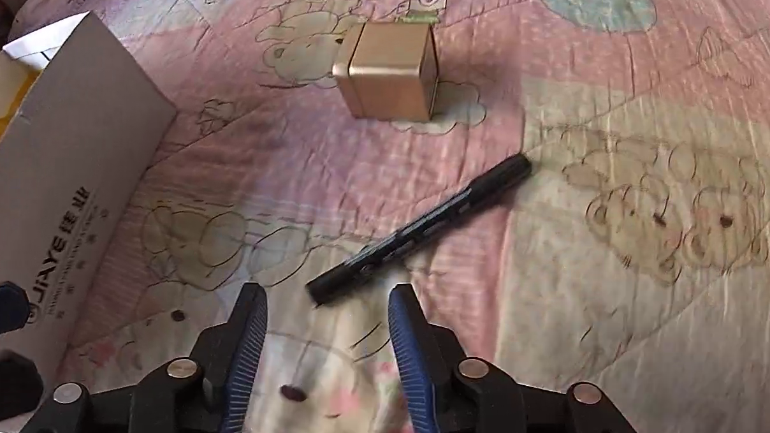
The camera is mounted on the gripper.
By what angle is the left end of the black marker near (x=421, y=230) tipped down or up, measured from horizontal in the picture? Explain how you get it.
Ends: left (x=309, y=294); right (x=529, y=161)
Result: down by 31°
